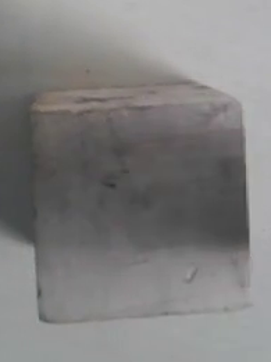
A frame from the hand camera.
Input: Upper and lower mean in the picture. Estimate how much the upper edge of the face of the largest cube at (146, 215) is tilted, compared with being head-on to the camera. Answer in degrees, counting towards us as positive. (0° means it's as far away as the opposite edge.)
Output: 14
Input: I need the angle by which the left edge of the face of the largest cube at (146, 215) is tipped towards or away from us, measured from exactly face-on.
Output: towards by 5 degrees
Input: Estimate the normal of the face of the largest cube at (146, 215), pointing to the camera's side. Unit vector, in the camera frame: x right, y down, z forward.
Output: [0.07, 0.20, -0.98]
